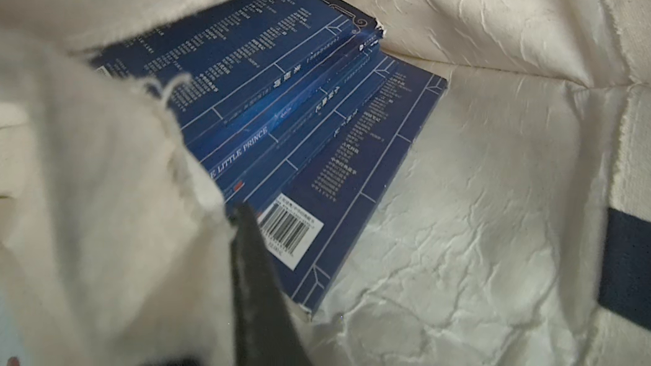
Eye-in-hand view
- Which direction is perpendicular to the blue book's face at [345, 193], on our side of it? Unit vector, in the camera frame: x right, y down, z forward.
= x=0.30, y=-0.41, z=-0.86
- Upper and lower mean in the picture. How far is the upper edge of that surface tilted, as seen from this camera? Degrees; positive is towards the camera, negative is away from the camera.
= -25
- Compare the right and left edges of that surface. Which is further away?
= the right edge
